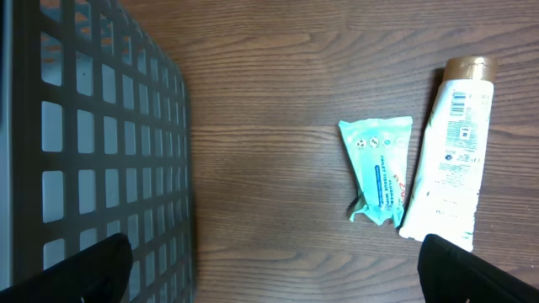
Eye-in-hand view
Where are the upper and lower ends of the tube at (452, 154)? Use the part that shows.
(472, 56) and (432, 246)
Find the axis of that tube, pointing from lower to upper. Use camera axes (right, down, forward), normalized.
[0.13, -0.99, -0.10]
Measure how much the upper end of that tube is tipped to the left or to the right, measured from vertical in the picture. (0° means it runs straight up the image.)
12° right.
